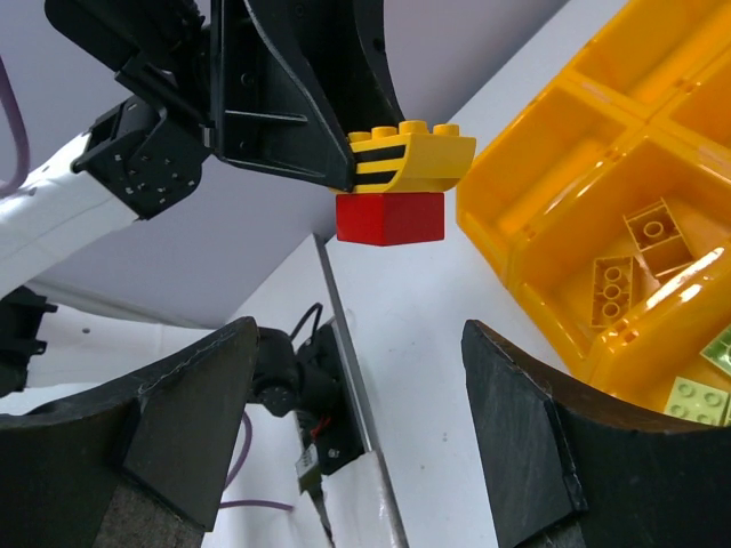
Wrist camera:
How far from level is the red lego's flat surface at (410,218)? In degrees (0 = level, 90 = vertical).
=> 84°
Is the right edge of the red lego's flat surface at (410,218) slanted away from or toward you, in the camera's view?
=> away
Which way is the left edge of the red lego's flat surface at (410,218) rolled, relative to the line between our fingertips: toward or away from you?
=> toward
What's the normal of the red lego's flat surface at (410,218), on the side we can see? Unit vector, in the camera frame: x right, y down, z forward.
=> [0.51, 0.18, -0.84]
